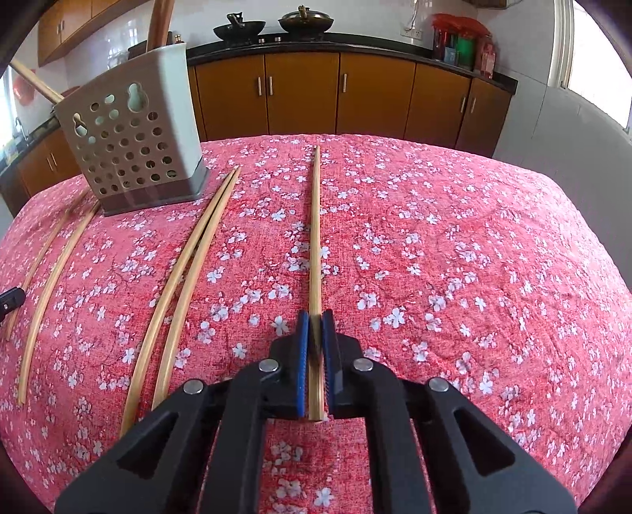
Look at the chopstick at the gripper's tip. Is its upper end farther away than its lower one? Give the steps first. Ends: upper [315, 145]; lower [315, 421]
Axis, lower to upper (right, down, forward): x=0.00, y=-0.75, z=0.66
Result: yes
